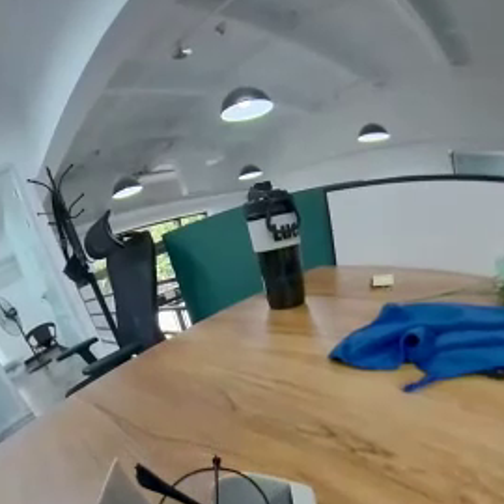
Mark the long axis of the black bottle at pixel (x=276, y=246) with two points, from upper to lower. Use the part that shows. (x=263, y=182) and (x=286, y=308)
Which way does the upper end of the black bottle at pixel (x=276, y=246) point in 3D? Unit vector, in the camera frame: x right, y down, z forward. x=-0.21, y=-0.96, z=-0.18
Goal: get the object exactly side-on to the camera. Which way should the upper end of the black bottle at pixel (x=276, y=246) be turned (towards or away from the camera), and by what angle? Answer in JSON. {"turn": "away", "degrees": 11}
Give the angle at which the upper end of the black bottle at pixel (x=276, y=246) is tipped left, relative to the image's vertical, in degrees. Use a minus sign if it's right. 10
